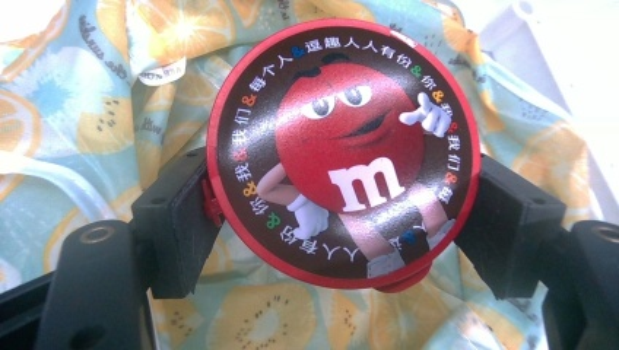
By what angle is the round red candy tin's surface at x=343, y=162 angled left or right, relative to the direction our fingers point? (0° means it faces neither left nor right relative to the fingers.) right by 6 degrees
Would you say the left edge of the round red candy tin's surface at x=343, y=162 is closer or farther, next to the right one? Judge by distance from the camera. closer
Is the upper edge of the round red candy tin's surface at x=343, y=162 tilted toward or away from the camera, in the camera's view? away from the camera
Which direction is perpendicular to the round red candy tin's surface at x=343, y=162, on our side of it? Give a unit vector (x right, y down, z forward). (0.10, -0.15, -0.98)
